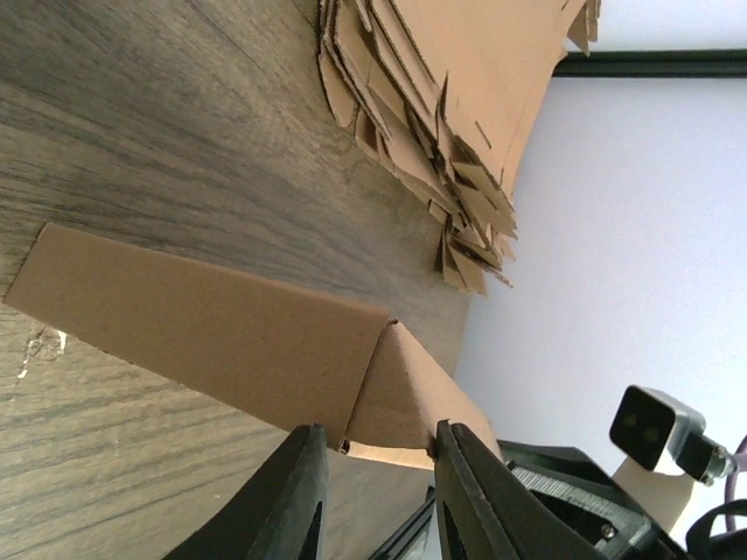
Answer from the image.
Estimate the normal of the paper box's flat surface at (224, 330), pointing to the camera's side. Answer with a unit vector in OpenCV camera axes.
(-0.35, -0.35, -0.87)
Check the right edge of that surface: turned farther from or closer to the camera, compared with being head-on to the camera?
Closer to the camera
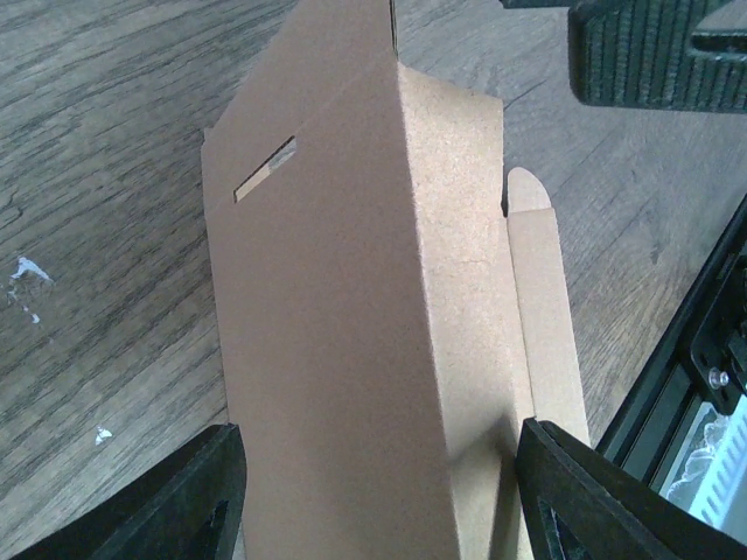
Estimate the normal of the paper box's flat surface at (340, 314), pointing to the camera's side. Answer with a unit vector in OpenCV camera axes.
(-0.81, 0.07, -0.58)
